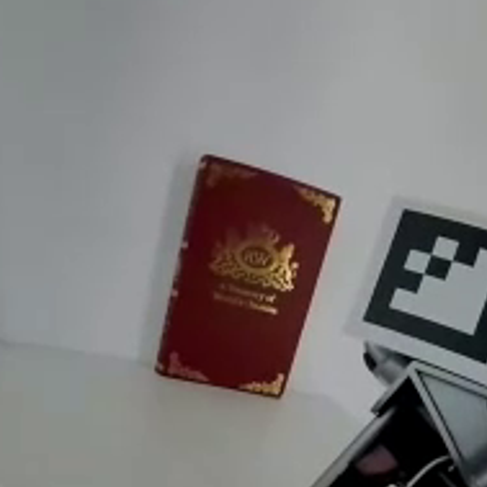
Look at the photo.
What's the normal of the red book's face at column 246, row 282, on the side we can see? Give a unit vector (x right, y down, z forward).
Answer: x=0.15, y=-0.05, z=-0.99
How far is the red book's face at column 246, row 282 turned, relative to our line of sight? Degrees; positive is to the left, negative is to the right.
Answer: -9
